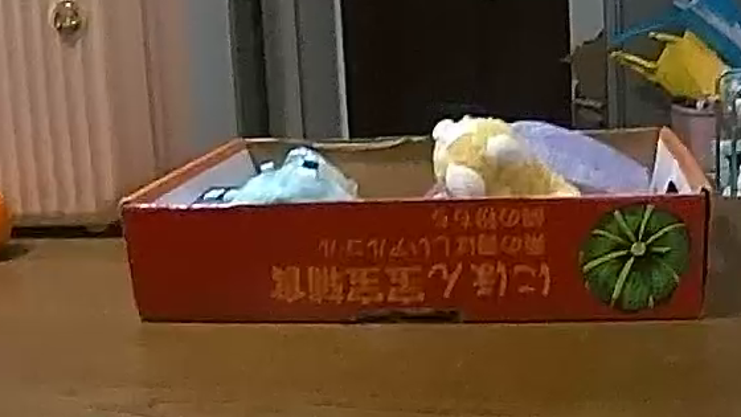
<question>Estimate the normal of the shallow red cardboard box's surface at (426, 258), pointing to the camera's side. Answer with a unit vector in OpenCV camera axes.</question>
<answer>x=-0.18, y=0.27, z=-0.94</answer>
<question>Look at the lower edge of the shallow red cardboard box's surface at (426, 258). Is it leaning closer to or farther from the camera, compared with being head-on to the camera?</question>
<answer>Farther.</answer>
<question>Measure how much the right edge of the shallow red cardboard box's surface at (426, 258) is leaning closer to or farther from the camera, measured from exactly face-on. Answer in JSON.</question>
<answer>{"direction": "closer", "degrees": 8}</answer>
